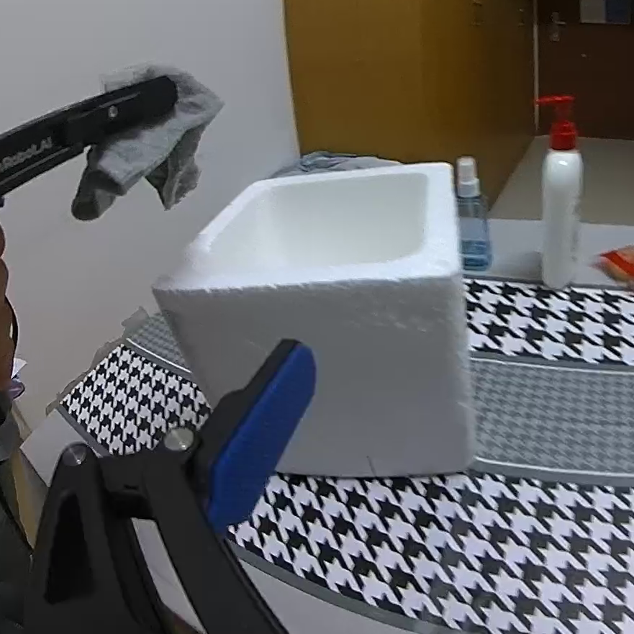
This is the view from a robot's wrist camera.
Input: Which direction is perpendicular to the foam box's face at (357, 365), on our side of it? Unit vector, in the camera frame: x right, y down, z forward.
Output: x=-0.22, y=0.59, z=-0.78
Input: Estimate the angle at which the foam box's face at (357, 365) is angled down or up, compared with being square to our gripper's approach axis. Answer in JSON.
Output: {"direction": "down", "degrees": 9}
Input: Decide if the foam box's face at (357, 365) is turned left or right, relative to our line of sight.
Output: left
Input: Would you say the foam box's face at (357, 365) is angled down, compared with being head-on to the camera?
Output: yes
